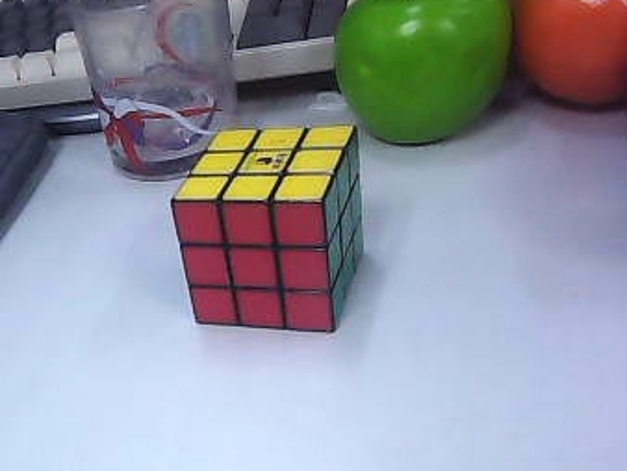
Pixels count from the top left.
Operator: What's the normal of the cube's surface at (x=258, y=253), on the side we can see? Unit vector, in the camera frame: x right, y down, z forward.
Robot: [-0.23, 0.52, -0.82]
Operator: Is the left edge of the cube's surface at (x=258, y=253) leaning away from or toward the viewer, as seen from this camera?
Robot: Away
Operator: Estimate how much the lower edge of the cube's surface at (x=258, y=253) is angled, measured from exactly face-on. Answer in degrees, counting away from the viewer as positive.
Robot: 34
